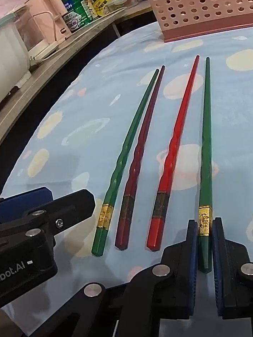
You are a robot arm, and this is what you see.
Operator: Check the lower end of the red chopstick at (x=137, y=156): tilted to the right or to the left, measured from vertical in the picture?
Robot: left
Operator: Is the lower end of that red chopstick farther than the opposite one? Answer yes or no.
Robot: no
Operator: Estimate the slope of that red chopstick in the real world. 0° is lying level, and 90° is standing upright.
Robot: 1°
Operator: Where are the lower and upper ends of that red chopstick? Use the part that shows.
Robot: (x=120, y=249) and (x=163, y=65)
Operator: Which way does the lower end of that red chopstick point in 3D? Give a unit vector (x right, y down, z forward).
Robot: [-0.20, 0.79, -0.57]
